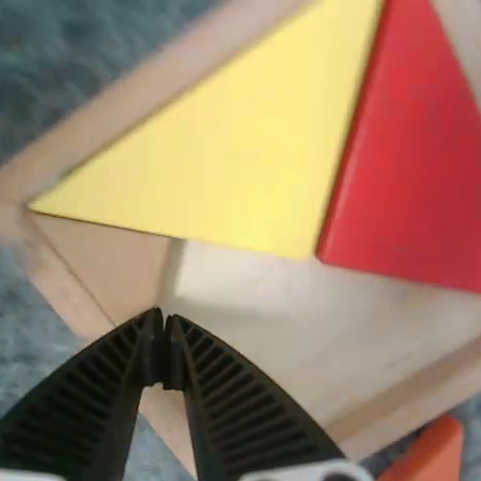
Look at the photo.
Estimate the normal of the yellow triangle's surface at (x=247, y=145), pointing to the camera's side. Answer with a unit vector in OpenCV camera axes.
[0.17, 0.23, -0.96]
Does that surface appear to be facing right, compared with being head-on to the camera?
Yes.
